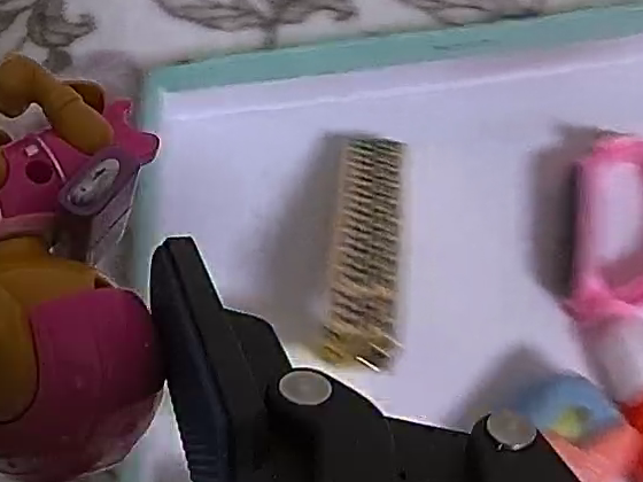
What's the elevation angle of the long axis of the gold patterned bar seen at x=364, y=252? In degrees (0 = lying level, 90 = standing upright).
25 deg.

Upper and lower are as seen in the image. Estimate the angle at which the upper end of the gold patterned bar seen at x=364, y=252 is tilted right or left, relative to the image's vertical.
5 deg right.

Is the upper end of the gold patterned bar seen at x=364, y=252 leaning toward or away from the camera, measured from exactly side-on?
Away from the camera.

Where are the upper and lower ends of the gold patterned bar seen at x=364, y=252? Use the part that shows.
x=371, y=134 and x=350, y=370

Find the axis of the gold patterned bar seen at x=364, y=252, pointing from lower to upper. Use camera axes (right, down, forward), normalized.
x=0.09, y=-0.75, z=0.66

